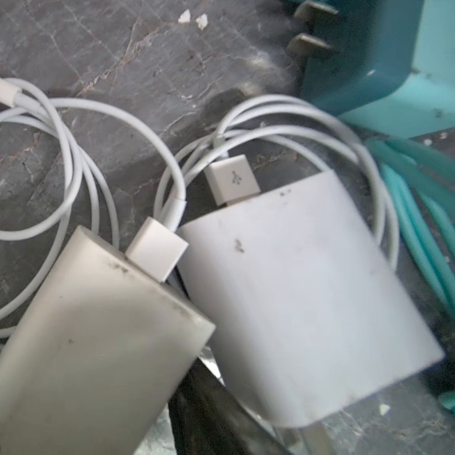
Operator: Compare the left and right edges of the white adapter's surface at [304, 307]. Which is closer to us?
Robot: left
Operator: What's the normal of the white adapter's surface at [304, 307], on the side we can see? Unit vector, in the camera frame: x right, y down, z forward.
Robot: (0.50, -0.16, -0.85)
